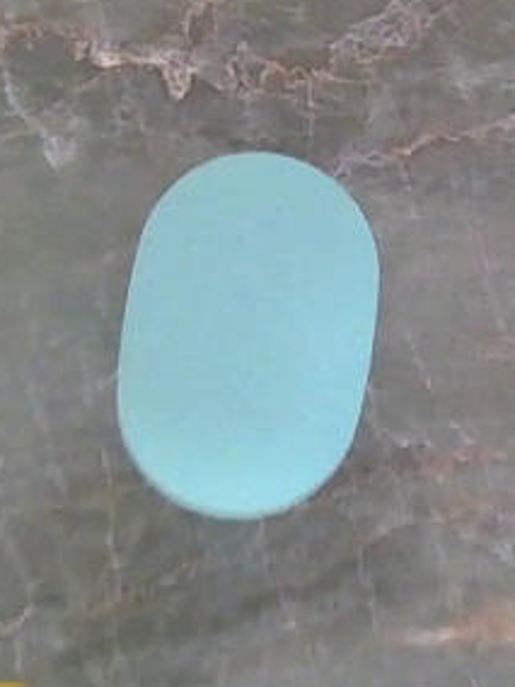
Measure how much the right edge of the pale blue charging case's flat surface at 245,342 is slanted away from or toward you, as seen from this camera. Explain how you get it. Normal (right, down, forward): [0.05, 0.01, -1.00]
Result: Away from me by 2°.
